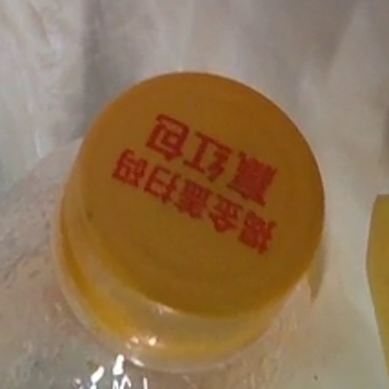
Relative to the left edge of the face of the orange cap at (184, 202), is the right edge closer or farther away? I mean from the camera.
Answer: Farther away
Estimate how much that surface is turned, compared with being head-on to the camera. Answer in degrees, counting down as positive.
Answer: -17
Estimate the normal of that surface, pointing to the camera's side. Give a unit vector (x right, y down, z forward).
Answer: [0.15, -0.30, -0.94]
